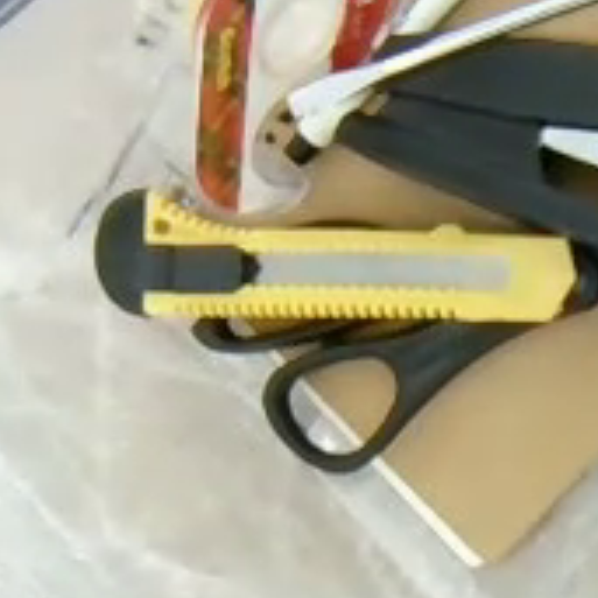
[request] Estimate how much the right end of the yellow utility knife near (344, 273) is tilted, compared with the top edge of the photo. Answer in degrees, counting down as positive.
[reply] 3
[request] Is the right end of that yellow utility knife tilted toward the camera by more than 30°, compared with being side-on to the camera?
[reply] No.
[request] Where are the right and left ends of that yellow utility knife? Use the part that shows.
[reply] (595, 289) and (93, 265)
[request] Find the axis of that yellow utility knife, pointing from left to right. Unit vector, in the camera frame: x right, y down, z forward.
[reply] x=0.94, y=0.06, z=-0.35
